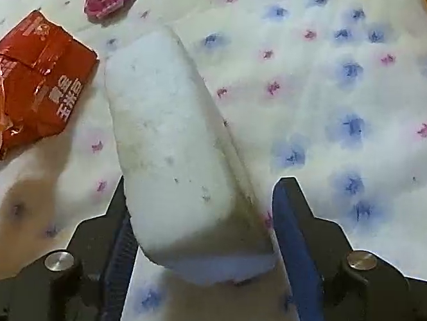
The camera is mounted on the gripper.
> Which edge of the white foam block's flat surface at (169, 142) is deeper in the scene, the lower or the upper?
the upper edge
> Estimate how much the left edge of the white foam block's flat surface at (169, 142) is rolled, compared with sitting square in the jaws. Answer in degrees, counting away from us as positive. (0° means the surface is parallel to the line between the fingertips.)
19
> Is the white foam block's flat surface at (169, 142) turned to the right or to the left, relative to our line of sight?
to the left
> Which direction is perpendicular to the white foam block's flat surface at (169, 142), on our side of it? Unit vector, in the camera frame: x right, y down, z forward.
x=-0.29, y=-0.48, z=-0.83
